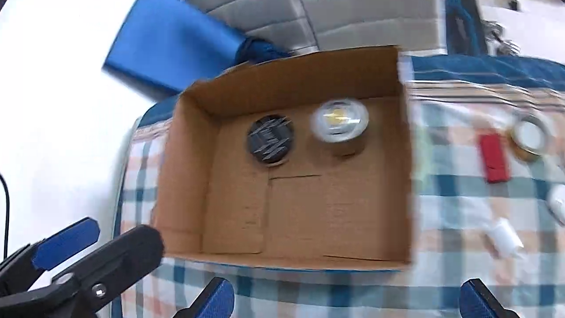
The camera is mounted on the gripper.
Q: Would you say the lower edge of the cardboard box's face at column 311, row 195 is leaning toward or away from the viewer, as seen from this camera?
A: Toward.
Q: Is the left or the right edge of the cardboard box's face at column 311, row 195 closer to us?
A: Right.
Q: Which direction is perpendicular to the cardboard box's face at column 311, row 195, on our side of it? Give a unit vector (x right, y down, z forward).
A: (-0.41, -0.34, -0.85)
